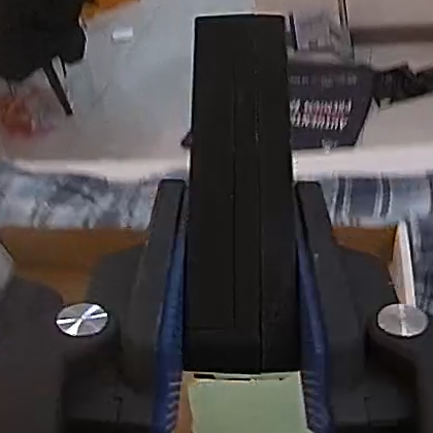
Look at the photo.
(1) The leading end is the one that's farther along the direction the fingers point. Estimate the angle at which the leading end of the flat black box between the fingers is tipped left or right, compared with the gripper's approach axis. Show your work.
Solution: Ends: upper (237, 13); lower (246, 374)
Axis, lower to upper (right, down, forward): (0.00, -0.89, 0.45)
Fingers: (0.02, -0.52, 0.86)
Result: Left by 1°.
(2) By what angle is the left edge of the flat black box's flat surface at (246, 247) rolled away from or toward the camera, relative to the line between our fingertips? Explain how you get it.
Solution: Normal (right, down, forward): (-0.08, -0.47, -0.88)
Line between the fingertips: (1.00, 0.00, -0.02)
Result: Away by 4°.
